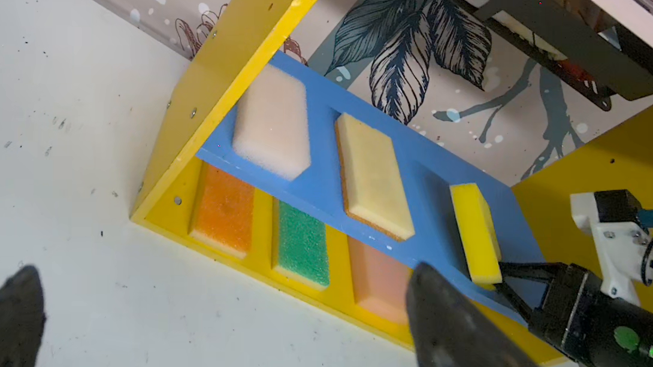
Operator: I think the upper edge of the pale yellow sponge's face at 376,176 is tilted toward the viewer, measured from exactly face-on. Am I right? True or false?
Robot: False.
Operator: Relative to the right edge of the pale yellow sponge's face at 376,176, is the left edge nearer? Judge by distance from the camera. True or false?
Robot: True.
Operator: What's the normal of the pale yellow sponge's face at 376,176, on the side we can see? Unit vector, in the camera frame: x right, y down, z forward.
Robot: [0.62, -0.48, -0.62]
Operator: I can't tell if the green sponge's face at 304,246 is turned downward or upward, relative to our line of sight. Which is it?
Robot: Up.
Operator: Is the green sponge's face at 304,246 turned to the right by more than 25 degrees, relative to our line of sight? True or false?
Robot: True.
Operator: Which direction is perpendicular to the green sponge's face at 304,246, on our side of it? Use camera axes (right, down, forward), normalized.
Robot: [0.60, -0.49, -0.63]
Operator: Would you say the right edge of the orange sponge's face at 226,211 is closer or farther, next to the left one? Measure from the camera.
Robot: Farther.
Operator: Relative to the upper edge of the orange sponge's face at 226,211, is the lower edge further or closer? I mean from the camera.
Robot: Closer.
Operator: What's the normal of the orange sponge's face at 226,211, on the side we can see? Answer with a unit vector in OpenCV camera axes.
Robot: [0.62, -0.47, -0.63]
